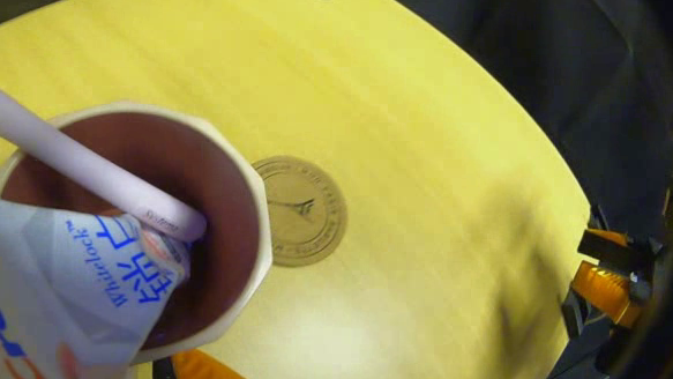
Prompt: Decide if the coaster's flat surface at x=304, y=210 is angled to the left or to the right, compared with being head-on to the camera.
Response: To the right

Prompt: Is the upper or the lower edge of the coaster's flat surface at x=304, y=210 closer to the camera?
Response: The lower edge

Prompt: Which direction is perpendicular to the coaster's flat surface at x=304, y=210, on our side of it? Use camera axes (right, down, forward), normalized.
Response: x=0.43, y=-0.42, z=-0.80

